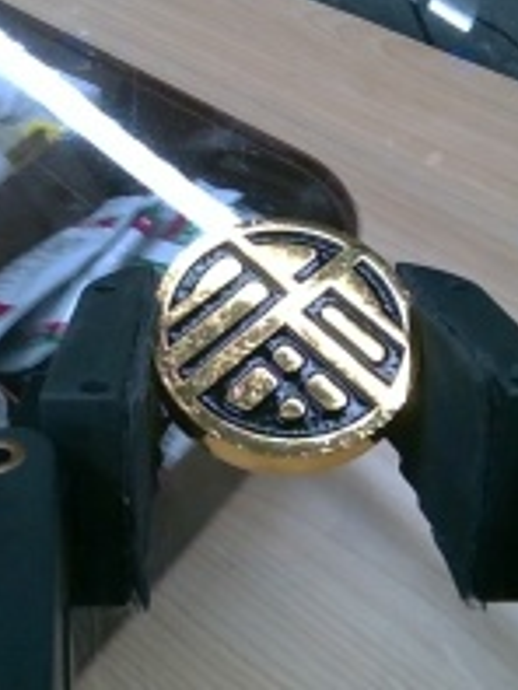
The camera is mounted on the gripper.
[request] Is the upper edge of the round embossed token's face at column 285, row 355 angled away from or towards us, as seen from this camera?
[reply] away
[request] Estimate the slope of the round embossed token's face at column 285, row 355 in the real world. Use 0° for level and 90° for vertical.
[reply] 9°
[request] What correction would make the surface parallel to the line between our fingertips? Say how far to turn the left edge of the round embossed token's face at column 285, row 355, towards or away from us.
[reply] turn it 5° towards us
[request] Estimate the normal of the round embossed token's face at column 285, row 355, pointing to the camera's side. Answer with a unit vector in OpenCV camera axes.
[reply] (-0.02, -0.43, -0.90)
